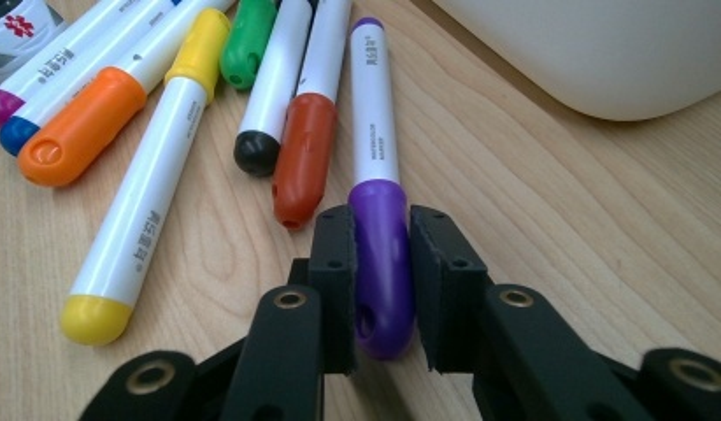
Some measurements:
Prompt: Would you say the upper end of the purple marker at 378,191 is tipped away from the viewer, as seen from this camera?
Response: Yep

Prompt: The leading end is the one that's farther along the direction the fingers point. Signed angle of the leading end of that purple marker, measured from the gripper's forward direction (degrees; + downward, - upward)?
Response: -42

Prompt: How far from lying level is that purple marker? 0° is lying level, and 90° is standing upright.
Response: 2°

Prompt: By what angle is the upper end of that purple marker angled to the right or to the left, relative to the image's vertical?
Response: Left by 4°

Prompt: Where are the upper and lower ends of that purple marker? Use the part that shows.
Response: 366,18 and 389,358

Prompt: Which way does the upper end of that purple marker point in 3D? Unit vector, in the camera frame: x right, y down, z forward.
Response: x=-0.03, y=-0.86, z=0.51

